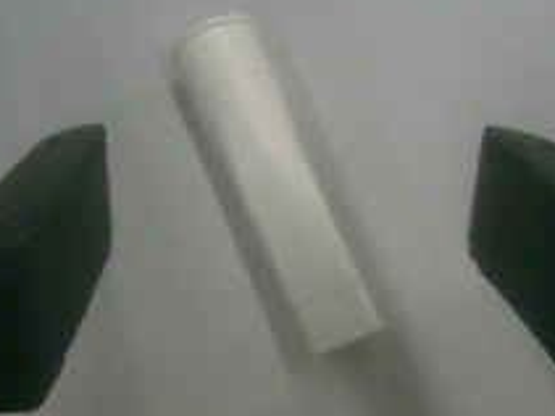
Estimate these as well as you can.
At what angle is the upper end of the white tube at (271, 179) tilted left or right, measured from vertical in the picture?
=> 25 degrees left.
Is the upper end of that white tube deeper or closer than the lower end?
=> Deeper.
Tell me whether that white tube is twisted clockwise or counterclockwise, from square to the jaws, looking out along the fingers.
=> Counterclockwise.
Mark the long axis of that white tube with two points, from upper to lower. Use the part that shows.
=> (201, 25) and (346, 343)
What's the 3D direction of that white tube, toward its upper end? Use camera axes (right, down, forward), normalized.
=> [-0.41, -0.90, 0.15]
